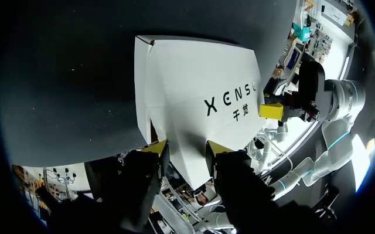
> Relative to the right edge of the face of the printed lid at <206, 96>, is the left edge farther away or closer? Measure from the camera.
Closer.
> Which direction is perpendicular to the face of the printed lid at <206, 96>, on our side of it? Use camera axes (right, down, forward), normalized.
[0.60, 0.15, -0.79]
